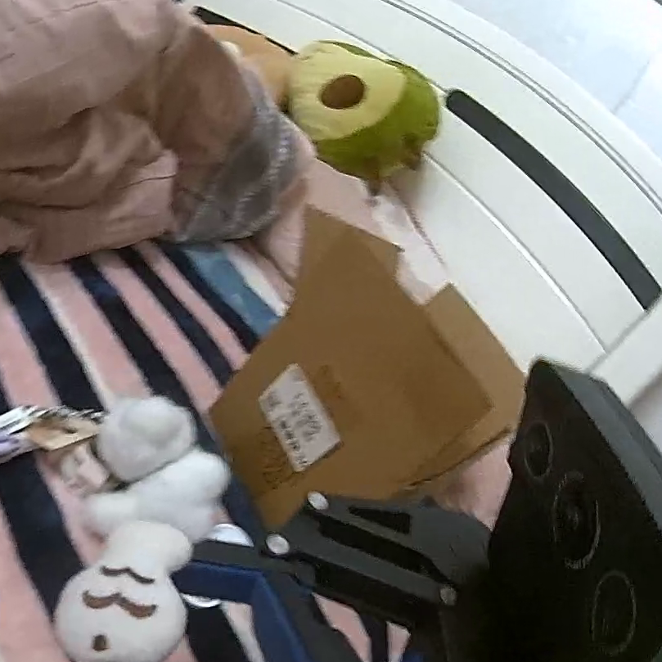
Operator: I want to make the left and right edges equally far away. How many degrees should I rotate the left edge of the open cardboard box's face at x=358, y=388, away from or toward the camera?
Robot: Turn it 32 degrees toward the camera
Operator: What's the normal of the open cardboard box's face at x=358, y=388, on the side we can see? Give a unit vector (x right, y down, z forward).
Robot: [-0.57, -0.07, -0.82]
